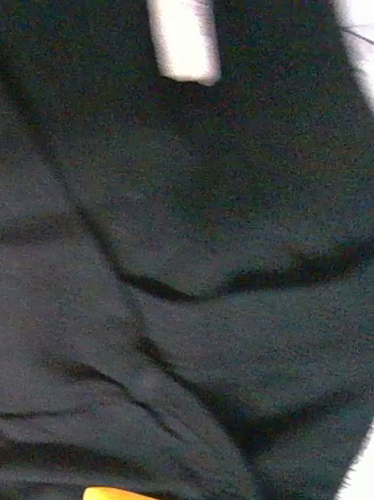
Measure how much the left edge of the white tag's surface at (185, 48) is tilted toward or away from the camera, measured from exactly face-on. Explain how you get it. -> Normal (right, down, forward): x=0.09, y=0.18, z=-0.98
Result: 4° toward the camera
